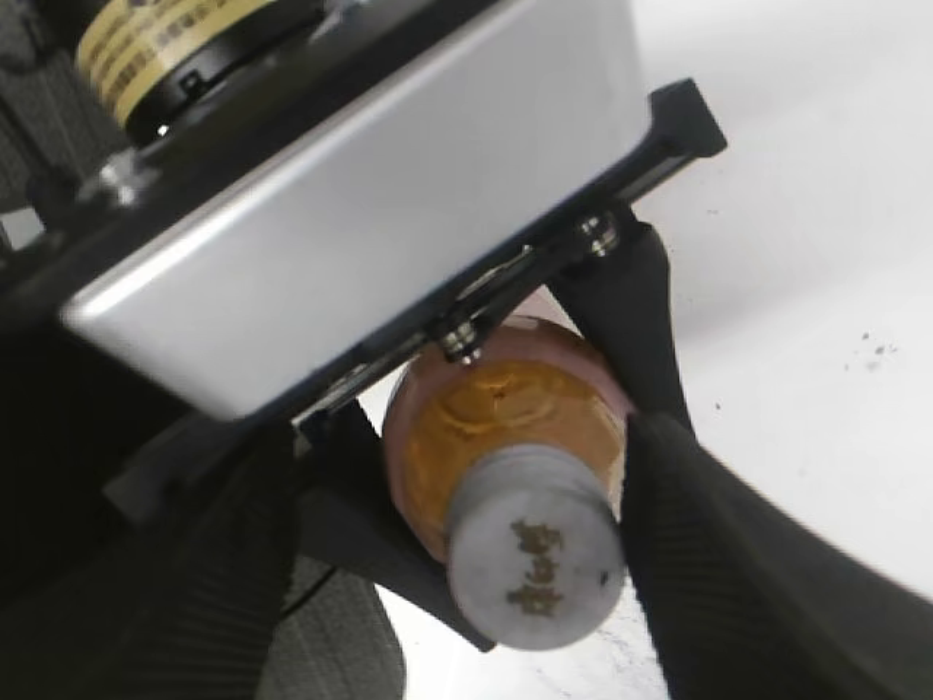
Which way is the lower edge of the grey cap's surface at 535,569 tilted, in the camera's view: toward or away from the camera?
Away from the camera.
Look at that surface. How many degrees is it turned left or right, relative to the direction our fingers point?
3° left.
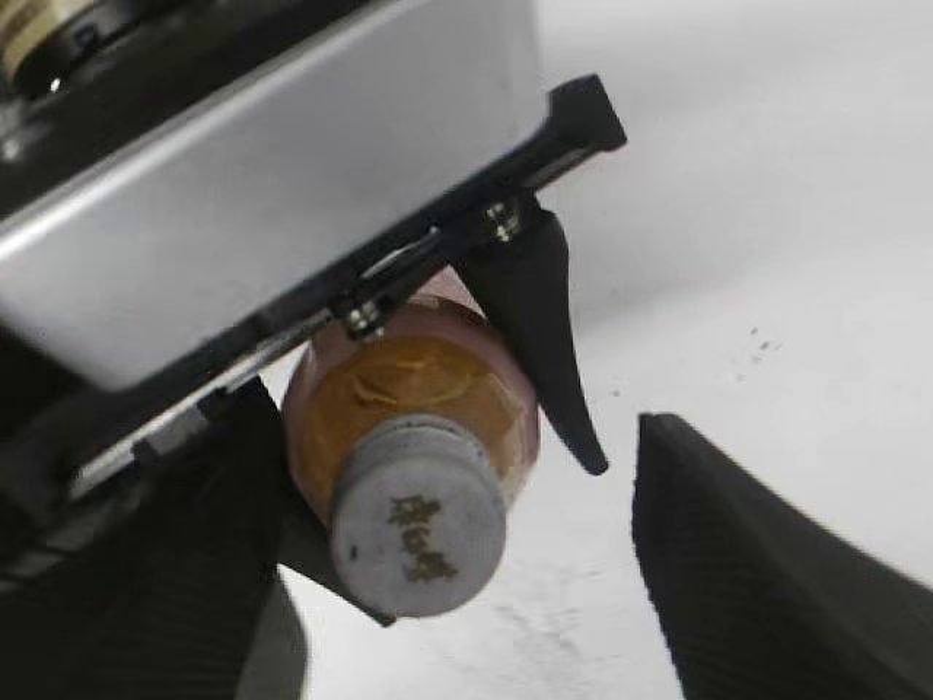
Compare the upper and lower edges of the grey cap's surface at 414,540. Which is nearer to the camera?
The upper edge.
